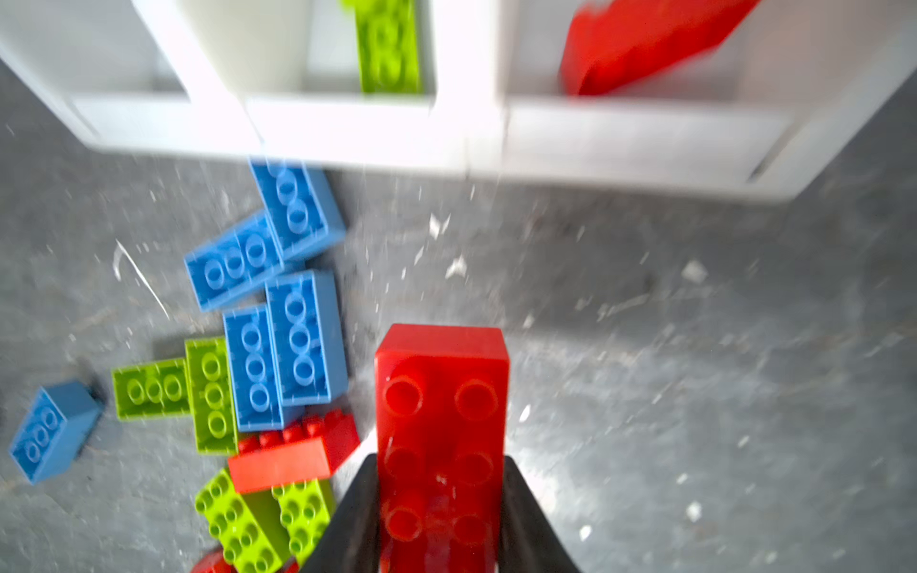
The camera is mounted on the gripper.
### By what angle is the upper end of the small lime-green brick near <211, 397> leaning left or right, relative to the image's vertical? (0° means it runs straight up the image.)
Left by 6 degrees.

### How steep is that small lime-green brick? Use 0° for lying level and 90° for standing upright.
0 degrees.

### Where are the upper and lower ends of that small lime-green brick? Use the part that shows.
<204, 337> and <218, 460>

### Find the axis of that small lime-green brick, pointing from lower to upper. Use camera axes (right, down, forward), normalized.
[-0.11, -0.99, -0.01]

